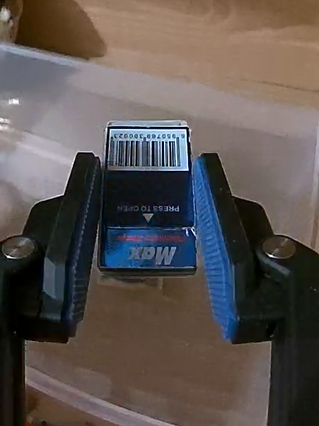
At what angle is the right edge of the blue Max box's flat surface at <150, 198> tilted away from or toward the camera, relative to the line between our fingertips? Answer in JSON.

{"direction": "toward", "degrees": 3}

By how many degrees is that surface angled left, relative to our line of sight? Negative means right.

2

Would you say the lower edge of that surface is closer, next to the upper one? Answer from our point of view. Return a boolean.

true

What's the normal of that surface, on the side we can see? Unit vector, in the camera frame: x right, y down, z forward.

(-0.02, -0.39, -0.92)

